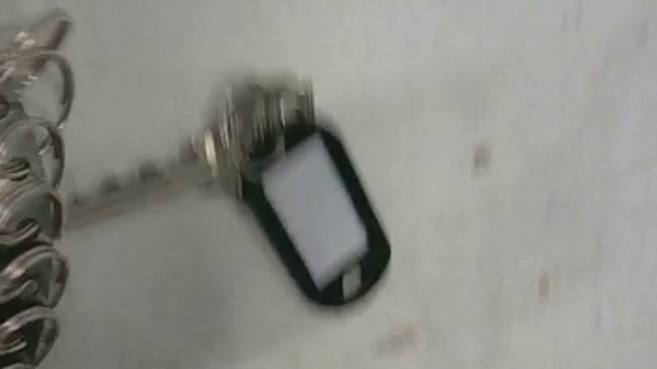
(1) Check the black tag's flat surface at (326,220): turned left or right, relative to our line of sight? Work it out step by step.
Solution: Normal (right, down, forward): x=0.48, y=0.34, z=-0.81
Result: right
